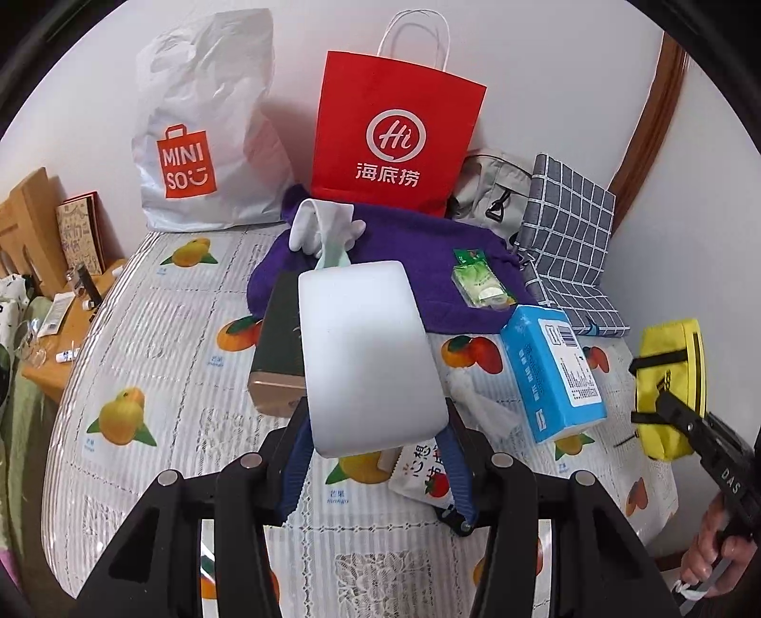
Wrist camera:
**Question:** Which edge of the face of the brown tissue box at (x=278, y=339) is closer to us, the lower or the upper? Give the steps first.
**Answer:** Normal (right, down, forward): x=0.16, y=-0.66, z=-0.73
Result: Lower.

